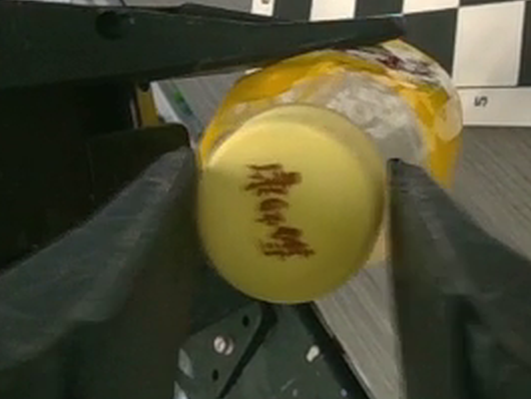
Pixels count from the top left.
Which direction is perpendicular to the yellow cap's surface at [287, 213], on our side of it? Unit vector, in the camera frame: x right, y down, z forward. x=-0.12, y=0.36, z=-0.92
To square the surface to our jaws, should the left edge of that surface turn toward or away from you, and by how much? turn it toward me by 5°
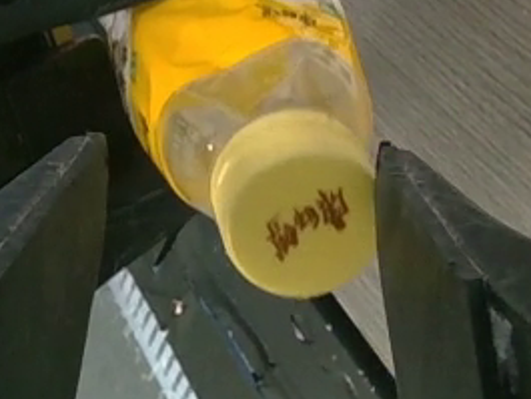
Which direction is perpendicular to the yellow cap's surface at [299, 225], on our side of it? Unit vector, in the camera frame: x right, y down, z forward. x=0.07, y=0.44, z=-0.90
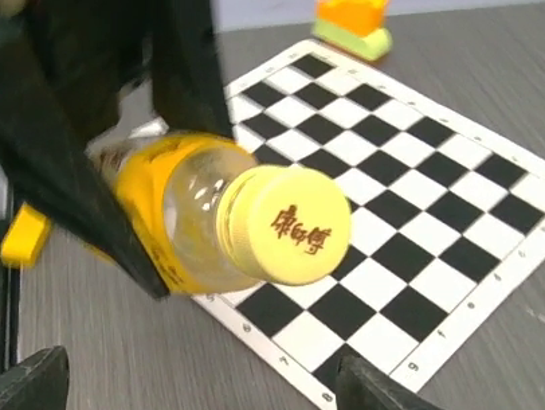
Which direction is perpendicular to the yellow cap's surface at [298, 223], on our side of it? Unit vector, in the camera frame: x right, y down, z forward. x=0.40, y=0.11, z=-0.91
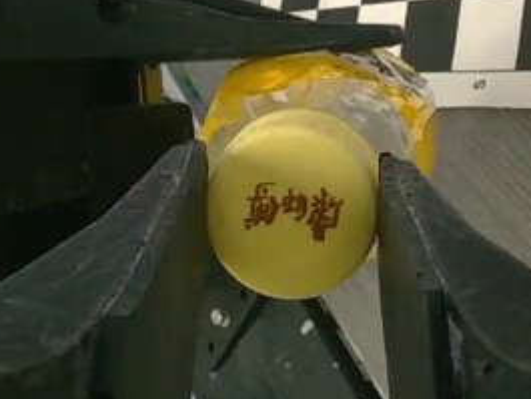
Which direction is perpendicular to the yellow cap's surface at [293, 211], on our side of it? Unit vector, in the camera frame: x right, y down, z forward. x=-0.07, y=0.24, z=-0.97
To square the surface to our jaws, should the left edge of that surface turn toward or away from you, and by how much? turn it toward me by 1°
